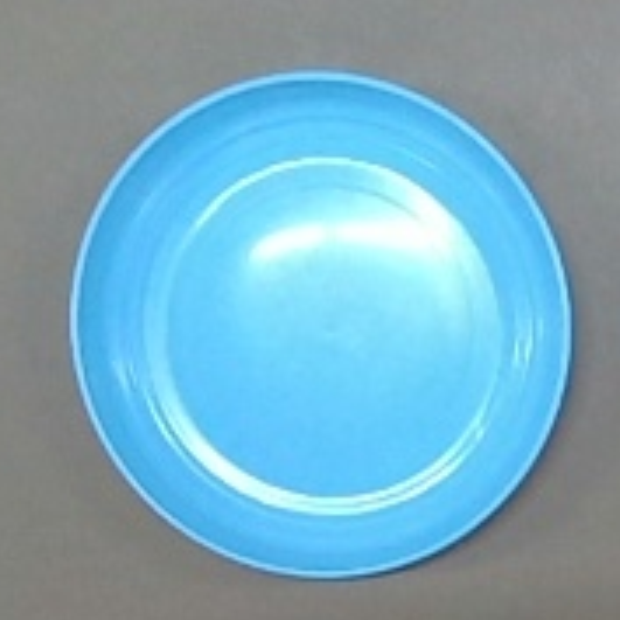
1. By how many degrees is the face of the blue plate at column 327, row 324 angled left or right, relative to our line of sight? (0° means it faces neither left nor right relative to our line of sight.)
left by 8°
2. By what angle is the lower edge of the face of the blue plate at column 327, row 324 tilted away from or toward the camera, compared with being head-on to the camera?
0°
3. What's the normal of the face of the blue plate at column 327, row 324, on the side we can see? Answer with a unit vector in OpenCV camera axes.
[-0.15, -0.01, -0.99]
